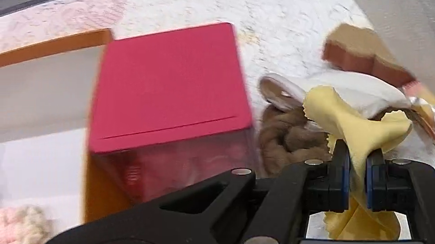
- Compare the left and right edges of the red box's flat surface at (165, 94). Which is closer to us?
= right
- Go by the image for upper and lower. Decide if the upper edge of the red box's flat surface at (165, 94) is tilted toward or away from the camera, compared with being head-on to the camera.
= away
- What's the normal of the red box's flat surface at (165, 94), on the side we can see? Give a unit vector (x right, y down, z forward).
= (-0.14, -0.61, -0.78)
